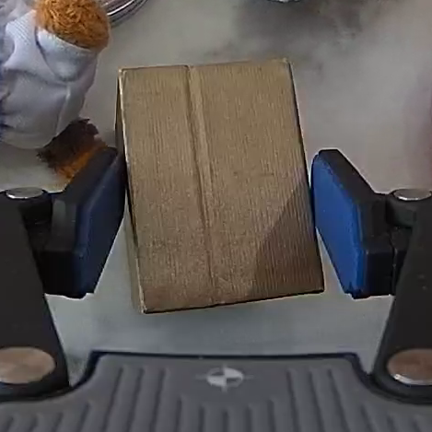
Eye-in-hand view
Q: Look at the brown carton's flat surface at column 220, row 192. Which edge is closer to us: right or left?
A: The left edge.
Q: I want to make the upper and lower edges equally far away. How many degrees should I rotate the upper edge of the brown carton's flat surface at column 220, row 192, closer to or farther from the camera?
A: Turn it 8° closer to the camera.
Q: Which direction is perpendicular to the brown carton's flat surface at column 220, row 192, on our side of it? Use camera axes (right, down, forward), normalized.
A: [0.13, -0.10, -0.99]
